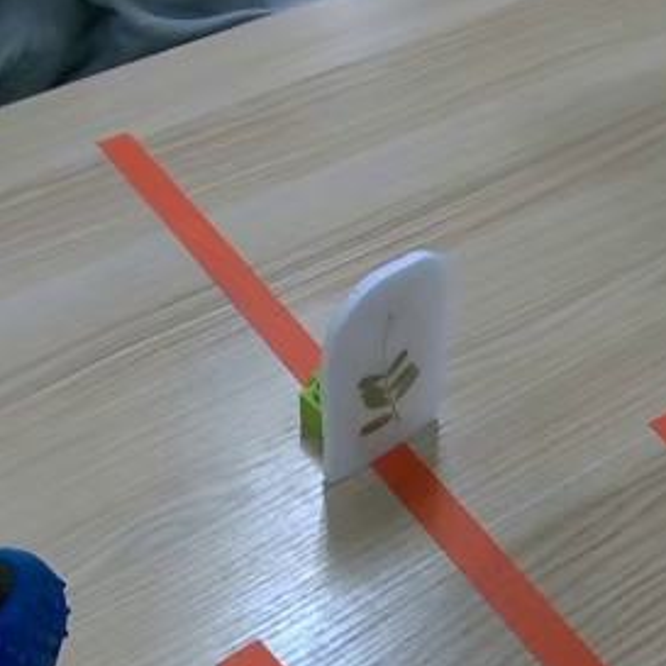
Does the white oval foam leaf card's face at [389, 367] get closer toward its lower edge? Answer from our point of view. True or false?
False.

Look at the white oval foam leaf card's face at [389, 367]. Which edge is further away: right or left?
Right.

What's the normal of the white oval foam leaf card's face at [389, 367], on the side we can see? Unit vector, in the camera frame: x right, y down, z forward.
(0.60, 0.52, -0.60)

